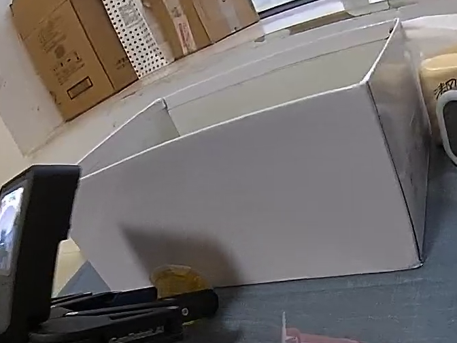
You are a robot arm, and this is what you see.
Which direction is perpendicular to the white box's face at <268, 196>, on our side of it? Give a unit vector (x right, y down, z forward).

x=-0.38, y=0.52, z=-0.77

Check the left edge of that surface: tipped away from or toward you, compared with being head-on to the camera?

away

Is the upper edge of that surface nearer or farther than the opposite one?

nearer

